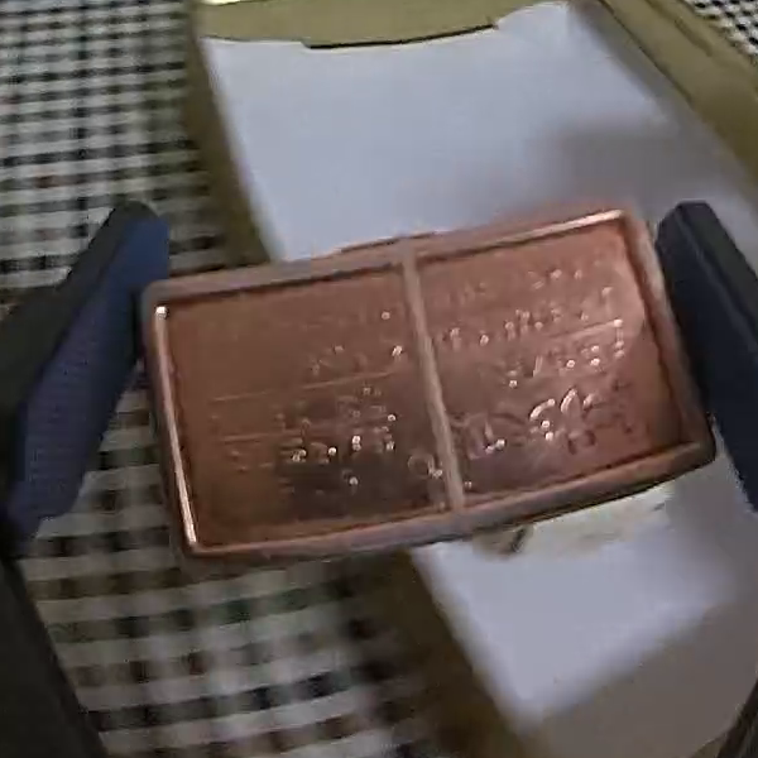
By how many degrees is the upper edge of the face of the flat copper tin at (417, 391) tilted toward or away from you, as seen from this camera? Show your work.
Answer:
Normal (right, down, forward): x=-0.07, y=-0.12, z=-0.99
Result: 6 degrees away from me
